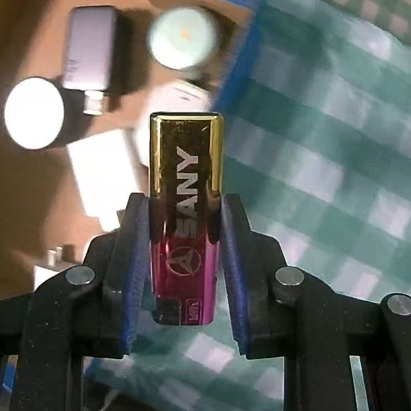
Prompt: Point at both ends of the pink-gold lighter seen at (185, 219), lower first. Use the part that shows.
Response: (180, 325) and (189, 112)

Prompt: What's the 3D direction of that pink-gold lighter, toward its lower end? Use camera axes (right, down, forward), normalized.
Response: (-0.05, 0.95, 0.32)

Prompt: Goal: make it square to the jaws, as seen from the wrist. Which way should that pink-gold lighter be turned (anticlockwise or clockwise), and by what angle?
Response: Turn it 2 degrees anticlockwise

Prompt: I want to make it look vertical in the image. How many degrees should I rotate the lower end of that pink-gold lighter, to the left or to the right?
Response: Turn it 2 degrees to the right

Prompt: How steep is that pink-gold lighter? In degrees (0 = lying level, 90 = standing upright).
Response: 7 degrees

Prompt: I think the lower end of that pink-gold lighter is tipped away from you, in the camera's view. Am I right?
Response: Yes

